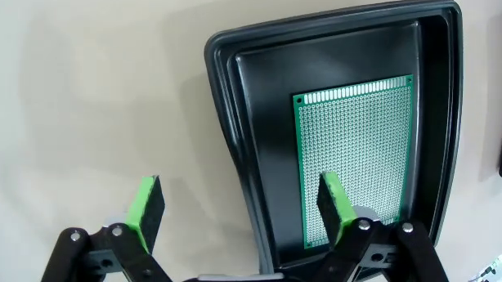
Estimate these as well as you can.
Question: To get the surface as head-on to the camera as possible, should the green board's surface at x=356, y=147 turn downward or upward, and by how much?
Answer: turn it 29° up

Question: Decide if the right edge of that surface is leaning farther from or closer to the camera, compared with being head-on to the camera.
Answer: farther

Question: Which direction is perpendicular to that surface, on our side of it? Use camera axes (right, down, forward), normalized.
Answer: (0.11, 0.42, -0.90)

